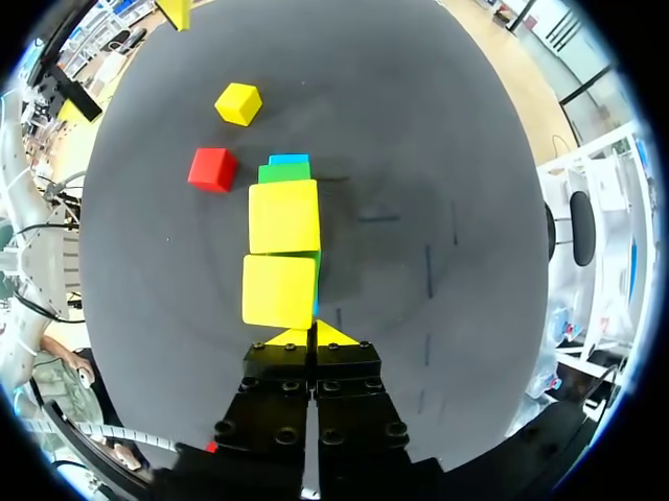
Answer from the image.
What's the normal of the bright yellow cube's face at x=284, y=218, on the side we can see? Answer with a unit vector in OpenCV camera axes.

x=0.04, y=0.00, z=-1.00

